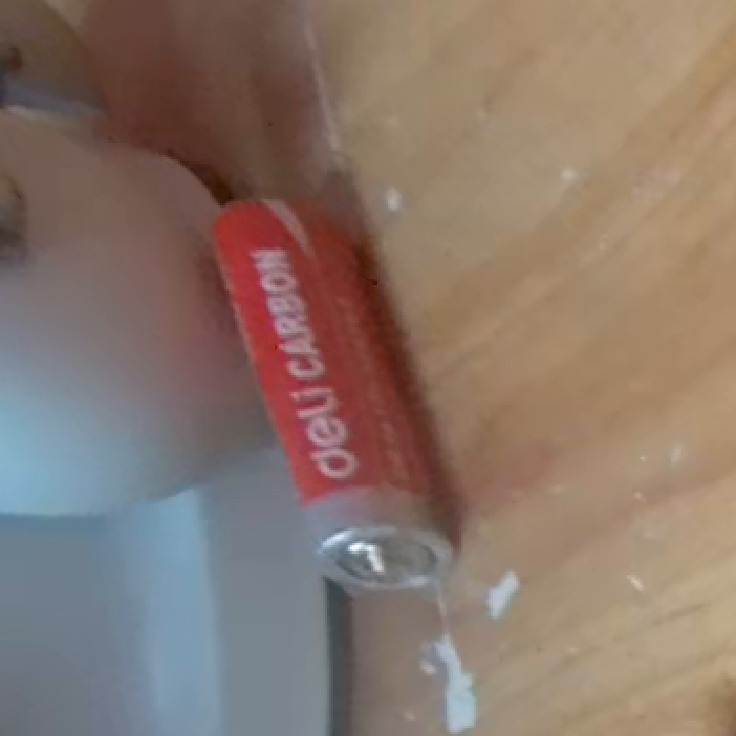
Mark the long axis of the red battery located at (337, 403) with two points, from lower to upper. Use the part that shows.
(401, 588) and (269, 202)

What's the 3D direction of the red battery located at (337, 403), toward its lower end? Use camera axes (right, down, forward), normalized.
(0.15, 0.81, -0.57)

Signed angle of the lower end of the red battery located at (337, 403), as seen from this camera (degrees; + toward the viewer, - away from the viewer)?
34

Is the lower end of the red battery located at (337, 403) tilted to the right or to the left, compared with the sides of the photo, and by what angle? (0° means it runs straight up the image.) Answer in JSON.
{"direction": "right", "degrees": 19}

